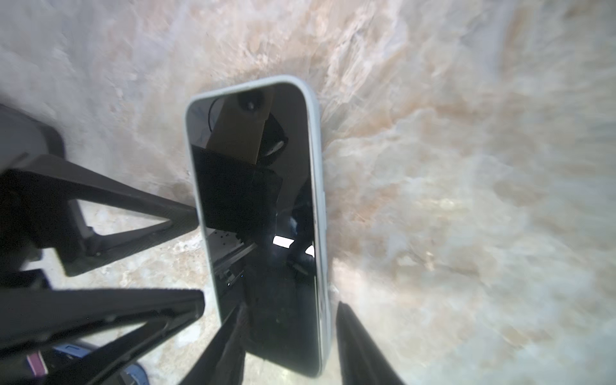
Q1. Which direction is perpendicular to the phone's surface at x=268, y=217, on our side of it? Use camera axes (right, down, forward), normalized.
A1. x=-0.27, y=0.24, z=-0.93

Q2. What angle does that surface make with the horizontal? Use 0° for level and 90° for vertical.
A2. 3°

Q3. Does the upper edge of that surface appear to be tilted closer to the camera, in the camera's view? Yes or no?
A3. Yes

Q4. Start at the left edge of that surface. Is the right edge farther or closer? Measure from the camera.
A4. Closer

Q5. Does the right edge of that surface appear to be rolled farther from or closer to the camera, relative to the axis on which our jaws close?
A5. Closer

